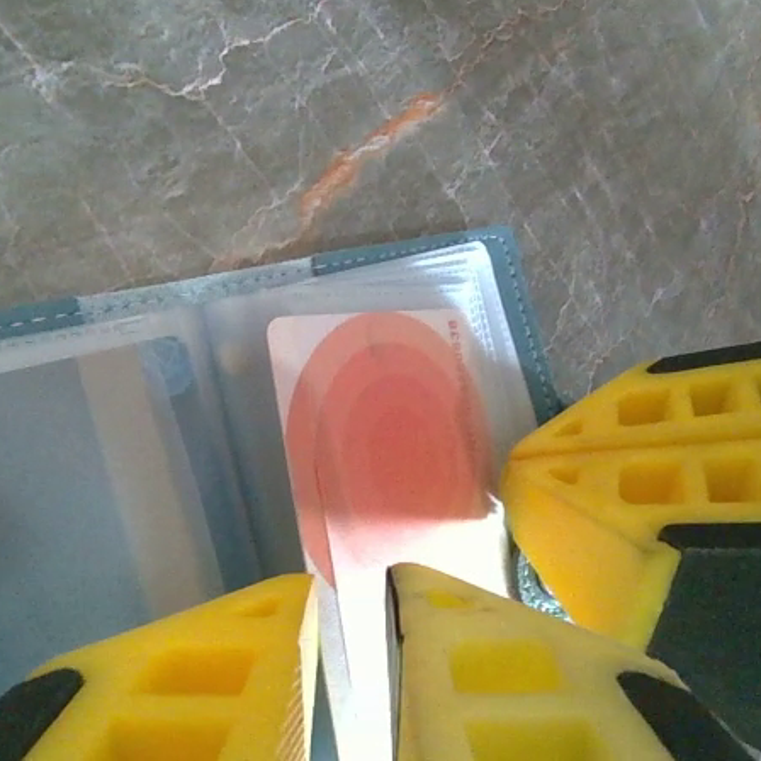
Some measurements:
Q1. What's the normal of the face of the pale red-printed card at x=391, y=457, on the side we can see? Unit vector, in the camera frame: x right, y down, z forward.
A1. [0.58, -0.13, -0.80]

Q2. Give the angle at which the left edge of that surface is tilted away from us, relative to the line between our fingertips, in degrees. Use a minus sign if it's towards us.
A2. -34

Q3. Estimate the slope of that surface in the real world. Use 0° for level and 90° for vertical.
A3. 3 degrees

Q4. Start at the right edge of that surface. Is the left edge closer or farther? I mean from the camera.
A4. closer

